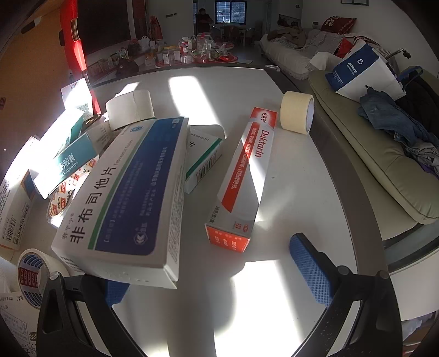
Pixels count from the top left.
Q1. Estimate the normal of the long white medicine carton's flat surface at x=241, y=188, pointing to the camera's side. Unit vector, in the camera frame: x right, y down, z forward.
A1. x=-0.01, y=-0.61, z=-0.79

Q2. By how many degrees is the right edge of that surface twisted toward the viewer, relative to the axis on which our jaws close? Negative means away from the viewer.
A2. 1

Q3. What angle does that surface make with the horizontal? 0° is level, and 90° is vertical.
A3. 1 deg.

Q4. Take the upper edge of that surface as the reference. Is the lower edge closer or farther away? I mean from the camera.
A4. Closer.

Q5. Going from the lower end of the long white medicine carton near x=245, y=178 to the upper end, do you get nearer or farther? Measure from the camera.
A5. Farther.

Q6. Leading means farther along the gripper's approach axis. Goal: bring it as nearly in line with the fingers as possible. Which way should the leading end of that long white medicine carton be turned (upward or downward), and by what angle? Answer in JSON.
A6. {"turn": "down", "degrees": 40}

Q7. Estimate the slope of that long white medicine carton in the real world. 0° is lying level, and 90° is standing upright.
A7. 1 deg.

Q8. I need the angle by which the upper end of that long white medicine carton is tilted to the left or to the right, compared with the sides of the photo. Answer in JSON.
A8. {"direction": "right", "degrees": 18}

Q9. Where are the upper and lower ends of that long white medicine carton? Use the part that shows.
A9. x=265, y=108 and x=221, y=246

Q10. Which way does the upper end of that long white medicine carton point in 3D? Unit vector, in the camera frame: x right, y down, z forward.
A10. x=0.33, y=-0.75, z=0.58

